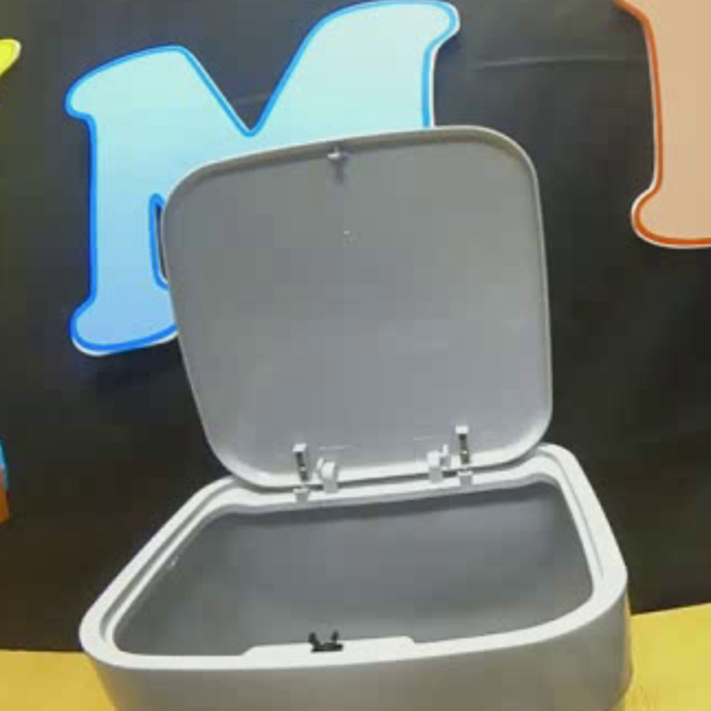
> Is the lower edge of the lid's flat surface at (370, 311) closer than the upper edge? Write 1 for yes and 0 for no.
0
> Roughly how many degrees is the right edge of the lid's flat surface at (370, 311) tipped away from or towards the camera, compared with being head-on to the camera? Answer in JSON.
{"direction": "towards", "degrees": 8}
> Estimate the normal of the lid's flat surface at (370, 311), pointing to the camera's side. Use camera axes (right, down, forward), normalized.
[-0.15, 0.28, -0.95]
